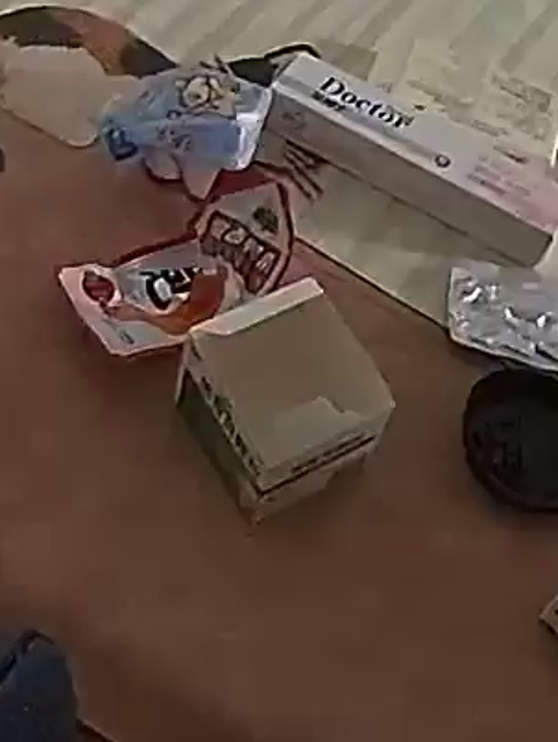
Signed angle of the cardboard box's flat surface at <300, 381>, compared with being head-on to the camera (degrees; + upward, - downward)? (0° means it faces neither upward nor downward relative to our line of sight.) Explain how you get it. Normal (right, down, forward): x=0.15, y=-0.36, z=-0.92
Result: 21
